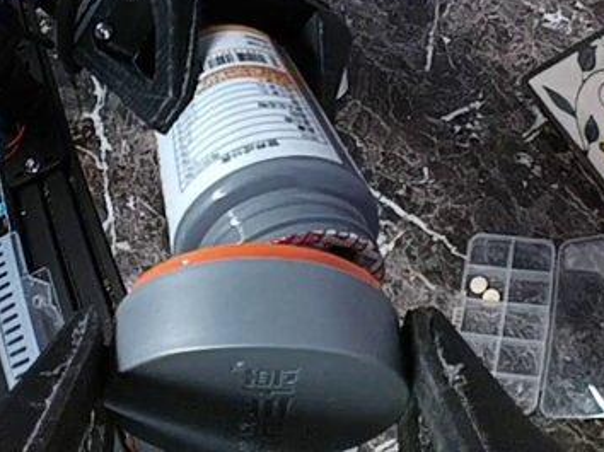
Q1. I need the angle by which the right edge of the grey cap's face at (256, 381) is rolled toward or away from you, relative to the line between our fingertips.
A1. away by 1°

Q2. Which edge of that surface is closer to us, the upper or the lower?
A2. upper

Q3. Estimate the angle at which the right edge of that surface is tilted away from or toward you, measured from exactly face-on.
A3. away by 2°

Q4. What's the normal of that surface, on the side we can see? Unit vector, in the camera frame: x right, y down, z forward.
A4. x=0.08, y=0.65, z=-0.76

